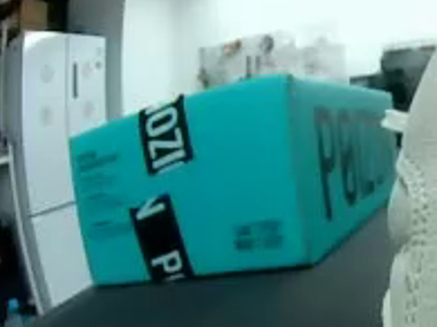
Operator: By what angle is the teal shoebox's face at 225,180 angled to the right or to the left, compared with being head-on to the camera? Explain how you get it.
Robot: Normal (right, down, forward): (-0.52, 0.13, -0.85)
Result: Left by 31 degrees.
